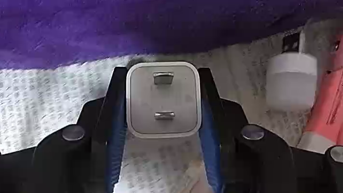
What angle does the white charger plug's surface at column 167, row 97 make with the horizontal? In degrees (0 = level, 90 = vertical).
4°
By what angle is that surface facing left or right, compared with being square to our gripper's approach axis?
1° left
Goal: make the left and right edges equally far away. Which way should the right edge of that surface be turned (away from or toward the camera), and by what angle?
Turn it 1° toward the camera
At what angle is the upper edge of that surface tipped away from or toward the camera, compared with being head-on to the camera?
4° away
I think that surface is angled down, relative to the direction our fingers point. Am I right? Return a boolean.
False
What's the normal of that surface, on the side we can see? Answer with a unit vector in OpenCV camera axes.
(0.03, -0.08, -1.00)
